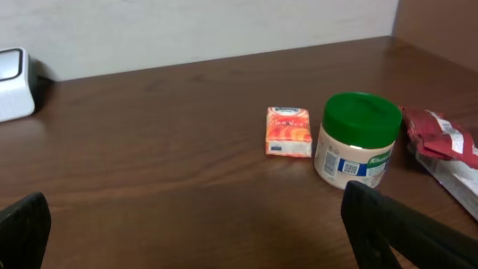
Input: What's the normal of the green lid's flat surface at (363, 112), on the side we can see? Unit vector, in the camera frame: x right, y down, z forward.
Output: (-0.06, -0.75, -0.65)
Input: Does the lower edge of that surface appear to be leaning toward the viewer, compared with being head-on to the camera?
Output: Yes.
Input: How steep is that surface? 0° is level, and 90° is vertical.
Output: 5 degrees.
